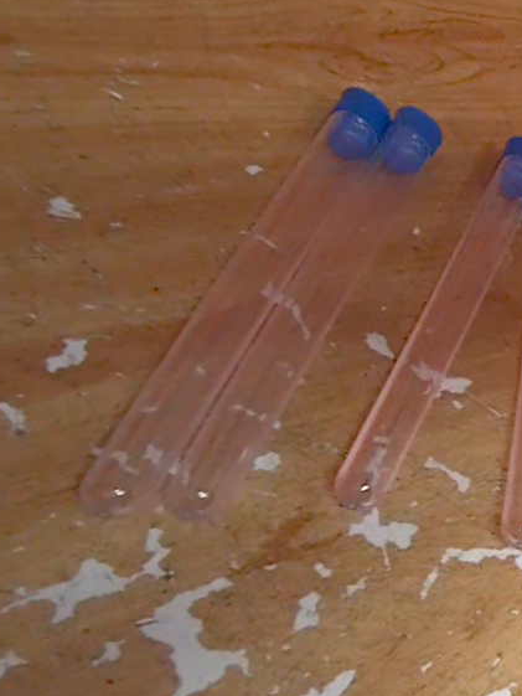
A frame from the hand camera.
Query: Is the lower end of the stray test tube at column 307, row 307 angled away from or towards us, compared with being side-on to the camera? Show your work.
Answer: Ends: lower column 183, row 518; upper column 422, row 112
Axis, upper to lower (right, down, forward): [-0.40, 0.74, -0.54]
Result: Towards
